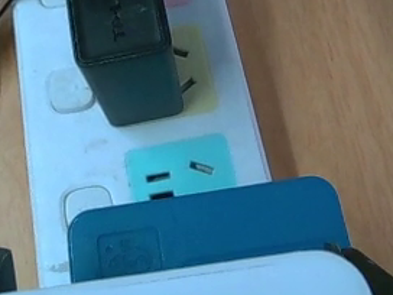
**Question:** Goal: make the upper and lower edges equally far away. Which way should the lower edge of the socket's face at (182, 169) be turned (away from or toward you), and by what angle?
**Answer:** Turn it 15° away from me

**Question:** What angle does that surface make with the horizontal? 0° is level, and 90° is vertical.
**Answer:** 2°

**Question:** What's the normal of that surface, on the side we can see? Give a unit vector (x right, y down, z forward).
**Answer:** [0.00, -0.29, -0.96]

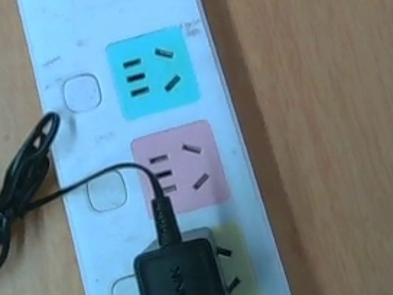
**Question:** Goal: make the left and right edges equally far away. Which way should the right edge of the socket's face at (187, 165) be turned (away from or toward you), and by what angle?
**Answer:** Turn it 1° toward me

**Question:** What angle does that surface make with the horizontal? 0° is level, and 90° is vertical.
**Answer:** 0°

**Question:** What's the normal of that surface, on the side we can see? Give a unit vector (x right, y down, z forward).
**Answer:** [0.04, -0.05, -1.00]

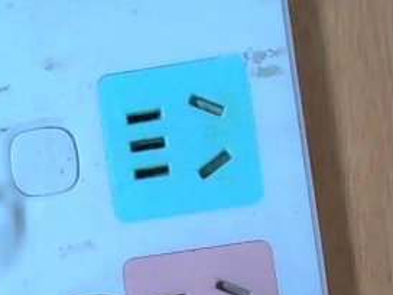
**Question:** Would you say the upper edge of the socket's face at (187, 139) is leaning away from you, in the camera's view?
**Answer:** Yes

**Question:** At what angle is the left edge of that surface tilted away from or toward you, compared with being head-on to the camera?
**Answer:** 1° toward

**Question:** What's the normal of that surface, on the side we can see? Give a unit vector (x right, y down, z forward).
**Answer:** [0.03, -0.31, -0.95]

